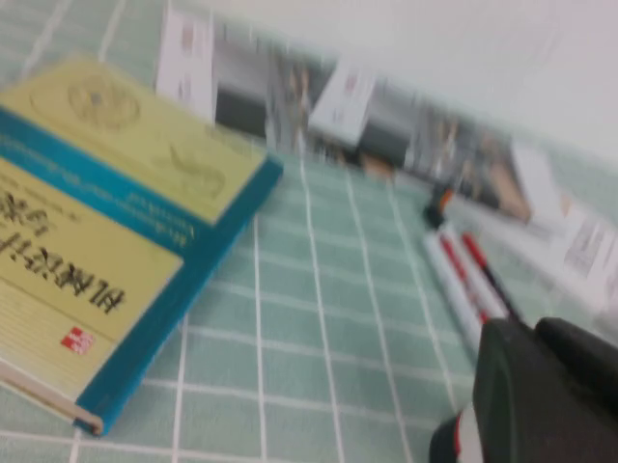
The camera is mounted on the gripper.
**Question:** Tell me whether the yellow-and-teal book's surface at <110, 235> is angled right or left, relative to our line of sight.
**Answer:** Right.

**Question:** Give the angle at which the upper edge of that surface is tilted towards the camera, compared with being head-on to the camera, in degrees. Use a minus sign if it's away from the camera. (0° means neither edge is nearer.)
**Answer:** -44

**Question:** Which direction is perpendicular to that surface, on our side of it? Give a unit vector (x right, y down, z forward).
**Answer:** [0.41, -0.68, -0.61]

